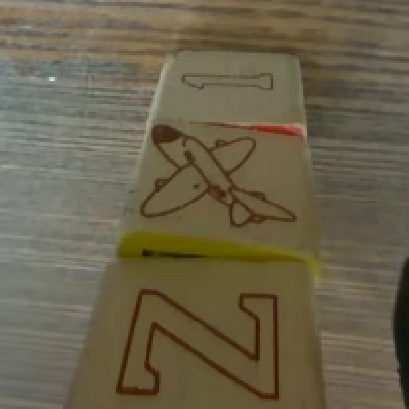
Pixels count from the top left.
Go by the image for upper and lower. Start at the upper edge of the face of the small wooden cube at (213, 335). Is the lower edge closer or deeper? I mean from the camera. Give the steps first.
Normal (right, down, forward): x=-0.03, y=-0.76, z=-0.66
Result: Closer.

